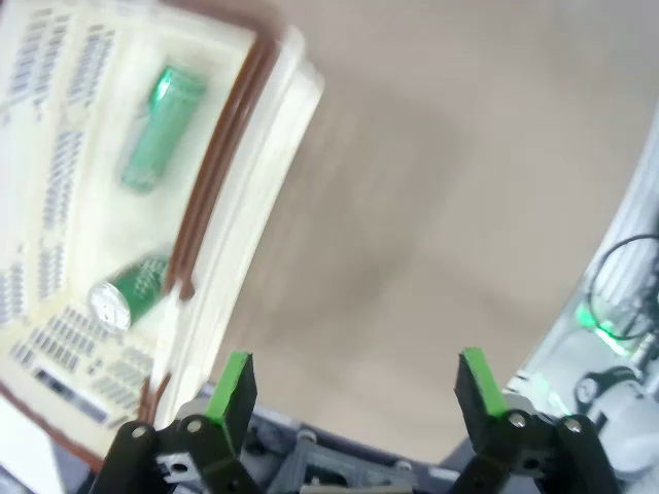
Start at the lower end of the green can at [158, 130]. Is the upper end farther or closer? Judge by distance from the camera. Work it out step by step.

Ends: upper [186, 70]; lower [135, 191]
Axis, lower to upper (right, down, forward): x=0.51, y=-0.80, z=-0.33
Result: closer

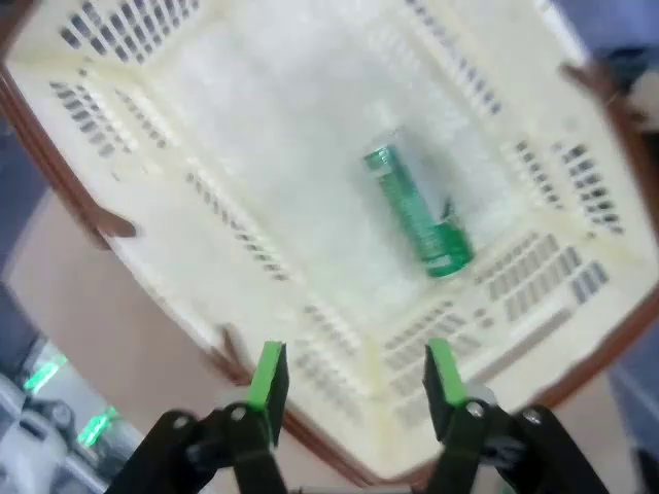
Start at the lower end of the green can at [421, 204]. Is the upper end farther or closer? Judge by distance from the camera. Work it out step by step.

Ends: upper [385, 137]; lower [454, 272]
Axis, lower to upper (right, down, forward): x=-0.50, y=-0.83, z=-0.23
Result: closer

